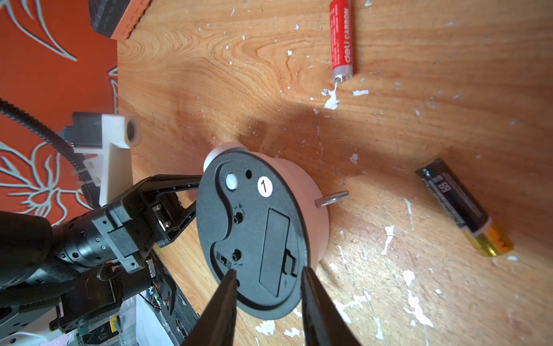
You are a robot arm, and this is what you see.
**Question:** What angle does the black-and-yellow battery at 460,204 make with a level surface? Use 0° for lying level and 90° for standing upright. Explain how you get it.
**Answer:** Ends: lower 499,255; upper 430,162
Axis, upper to lower (right, down, forward): [0.46, 0.86, -0.24]
Up: [-0.61, 0.11, -0.79]
Result: 0 degrees

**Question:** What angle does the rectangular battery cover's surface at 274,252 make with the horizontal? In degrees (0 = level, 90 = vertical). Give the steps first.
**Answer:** Normal (right, down, forward): [-0.59, 0.09, -0.80]
Up: [-0.61, 0.11, -0.79]
Result: 2 degrees

